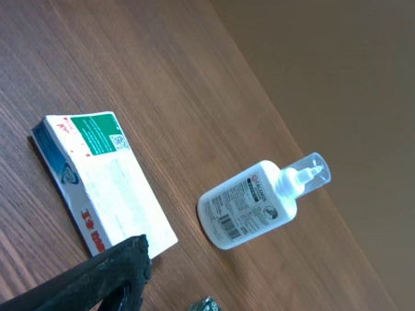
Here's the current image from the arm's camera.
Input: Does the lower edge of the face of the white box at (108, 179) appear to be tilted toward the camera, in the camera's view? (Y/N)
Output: Y
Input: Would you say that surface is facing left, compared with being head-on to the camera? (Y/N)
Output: N
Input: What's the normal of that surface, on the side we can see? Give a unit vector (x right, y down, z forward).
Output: (0.66, -0.42, -0.62)
